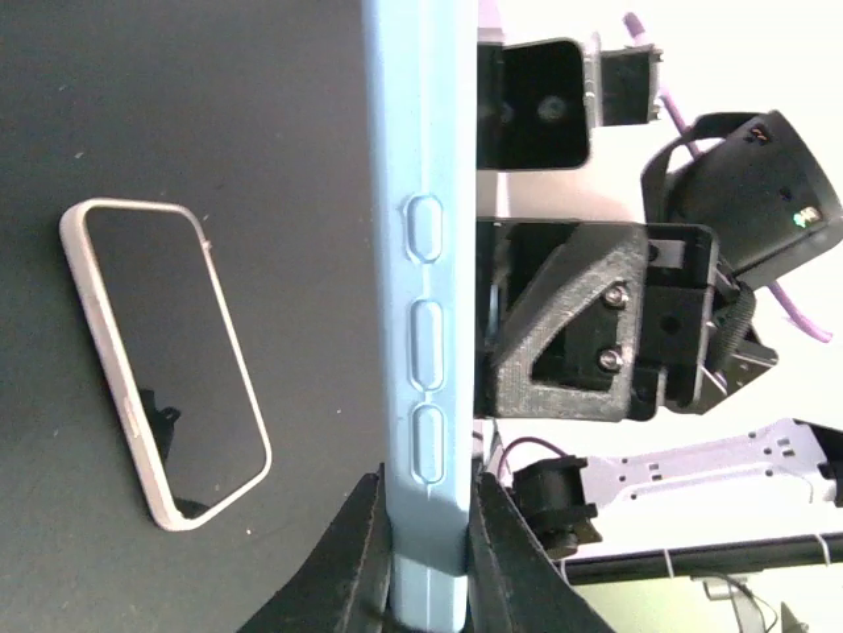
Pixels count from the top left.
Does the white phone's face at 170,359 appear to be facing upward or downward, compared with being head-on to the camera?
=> Upward.
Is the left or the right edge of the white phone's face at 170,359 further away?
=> The right edge.
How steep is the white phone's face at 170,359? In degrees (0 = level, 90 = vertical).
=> 0 degrees.
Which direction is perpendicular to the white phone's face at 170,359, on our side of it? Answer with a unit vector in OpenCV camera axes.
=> [0.92, -0.24, -0.31]
